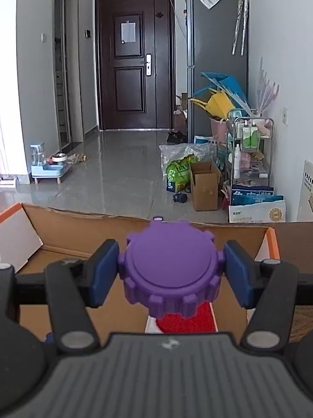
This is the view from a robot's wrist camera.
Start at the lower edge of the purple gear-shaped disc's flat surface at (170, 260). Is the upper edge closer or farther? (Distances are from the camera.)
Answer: Farther
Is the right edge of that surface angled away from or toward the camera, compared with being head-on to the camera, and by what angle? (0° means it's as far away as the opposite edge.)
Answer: Toward by 1°
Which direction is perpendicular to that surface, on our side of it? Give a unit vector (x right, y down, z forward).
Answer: (-0.04, -0.67, -0.74)
